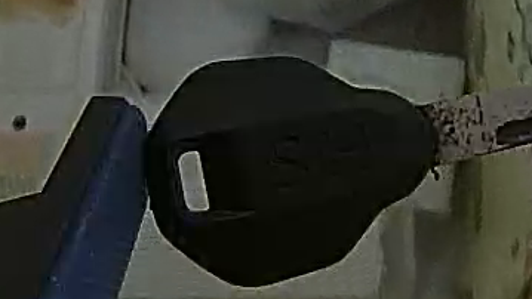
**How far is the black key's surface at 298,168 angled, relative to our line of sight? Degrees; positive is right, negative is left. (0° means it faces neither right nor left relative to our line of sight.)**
3

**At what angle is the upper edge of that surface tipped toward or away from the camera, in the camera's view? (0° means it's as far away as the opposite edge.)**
Toward by 5 degrees.

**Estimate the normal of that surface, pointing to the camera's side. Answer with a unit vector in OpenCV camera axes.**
[0.02, 0.07, -1.00]

